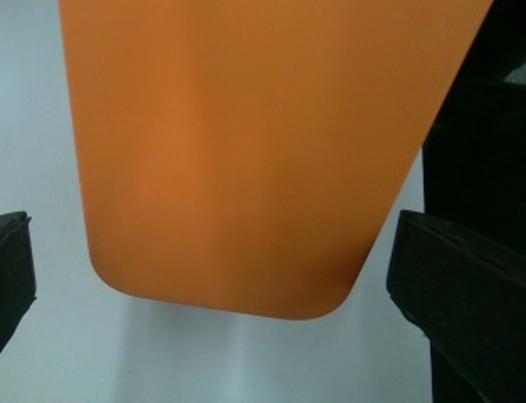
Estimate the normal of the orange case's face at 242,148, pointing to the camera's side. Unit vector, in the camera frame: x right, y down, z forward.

[0.05, 0.56, -0.83]

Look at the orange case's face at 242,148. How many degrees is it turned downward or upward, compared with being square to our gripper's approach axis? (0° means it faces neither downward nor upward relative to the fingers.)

17 degrees down

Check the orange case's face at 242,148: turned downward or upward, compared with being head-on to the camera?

down

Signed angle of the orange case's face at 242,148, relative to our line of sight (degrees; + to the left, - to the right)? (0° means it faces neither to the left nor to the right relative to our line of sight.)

-1

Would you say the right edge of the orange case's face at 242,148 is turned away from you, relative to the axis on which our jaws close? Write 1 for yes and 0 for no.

0

